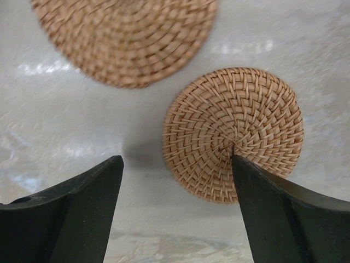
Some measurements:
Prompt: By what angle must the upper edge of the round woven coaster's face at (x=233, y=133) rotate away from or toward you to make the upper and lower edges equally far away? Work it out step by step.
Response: Normal (right, down, forward): (-0.06, 0.31, -0.95)
Result: turn it away from me by 19°

